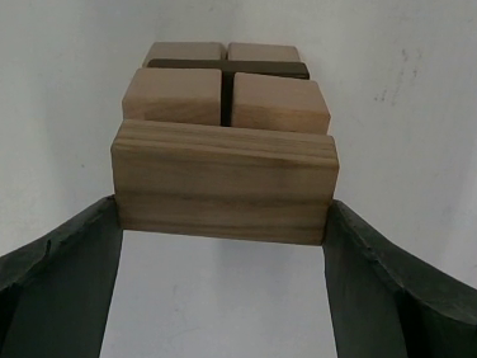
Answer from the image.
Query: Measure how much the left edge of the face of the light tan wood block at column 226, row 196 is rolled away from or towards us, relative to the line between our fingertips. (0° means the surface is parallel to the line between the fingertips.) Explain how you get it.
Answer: Normal (right, down, forward): (-0.03, 0.52, -0.85)
Line between the fingertips: (1.00, 0.00, -0.01)
Result: 1 degree away from us.
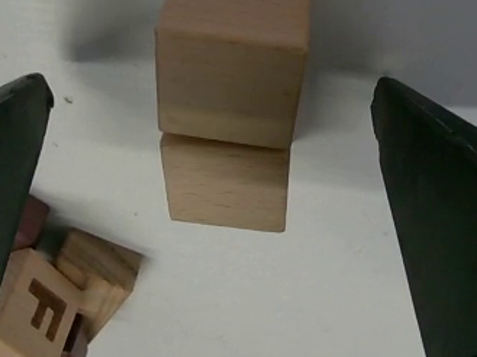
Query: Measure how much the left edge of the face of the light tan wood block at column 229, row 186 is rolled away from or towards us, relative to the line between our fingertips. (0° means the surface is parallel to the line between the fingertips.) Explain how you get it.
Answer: Normal (right, down, forward): (-0.08, 0.75, -0.65)
Line between the fingertips: (1.00, 0.00, 0.00)
Result: 5 degrees away from us.
